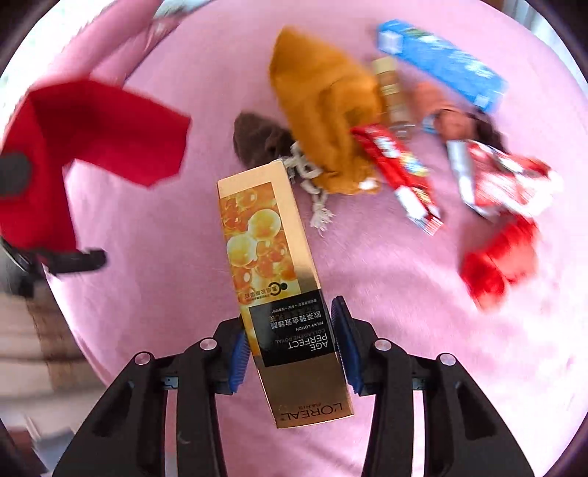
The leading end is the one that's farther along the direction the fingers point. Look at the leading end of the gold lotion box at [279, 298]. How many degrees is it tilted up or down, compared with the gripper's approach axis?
up by 64°
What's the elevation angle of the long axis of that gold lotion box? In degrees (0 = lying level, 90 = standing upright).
2°
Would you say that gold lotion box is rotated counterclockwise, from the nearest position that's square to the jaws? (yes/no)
yes
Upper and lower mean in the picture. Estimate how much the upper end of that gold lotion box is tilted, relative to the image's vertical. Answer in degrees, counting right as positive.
-13
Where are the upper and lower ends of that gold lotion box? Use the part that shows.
[252, 165] and [312, 427]
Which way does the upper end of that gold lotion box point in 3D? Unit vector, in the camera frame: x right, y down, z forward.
(-0.22, -0.95, 0.22)
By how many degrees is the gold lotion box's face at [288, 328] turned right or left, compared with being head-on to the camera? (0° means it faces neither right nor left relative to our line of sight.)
left by 7°
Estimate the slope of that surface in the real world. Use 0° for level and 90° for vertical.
6°
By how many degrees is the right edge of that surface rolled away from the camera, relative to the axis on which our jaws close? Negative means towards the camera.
-6
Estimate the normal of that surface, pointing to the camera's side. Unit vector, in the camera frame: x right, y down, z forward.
(-0.10, -0.22, -0.97)
